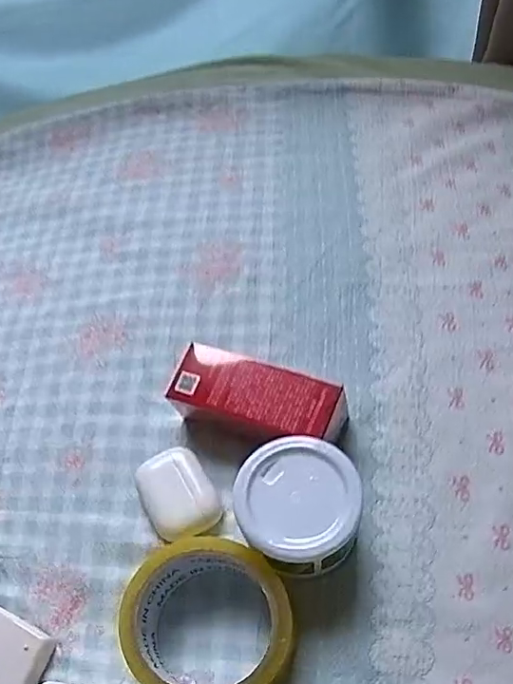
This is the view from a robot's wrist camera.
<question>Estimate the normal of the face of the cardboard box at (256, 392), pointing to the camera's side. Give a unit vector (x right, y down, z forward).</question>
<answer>x=-0.22, y=-0.49, z=-0.85</answer>
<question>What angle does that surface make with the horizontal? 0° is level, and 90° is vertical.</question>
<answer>6°.</answer>
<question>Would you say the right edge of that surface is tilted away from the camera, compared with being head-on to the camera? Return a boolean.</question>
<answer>False</answer>
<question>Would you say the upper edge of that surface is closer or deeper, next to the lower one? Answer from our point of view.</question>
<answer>Deeper.</answer>
